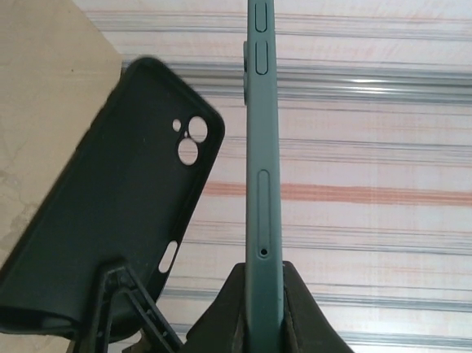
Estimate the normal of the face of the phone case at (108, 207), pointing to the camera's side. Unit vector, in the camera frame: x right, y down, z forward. (0.72, 0.03, -0.69)
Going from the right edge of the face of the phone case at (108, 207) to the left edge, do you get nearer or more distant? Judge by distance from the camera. Nearer
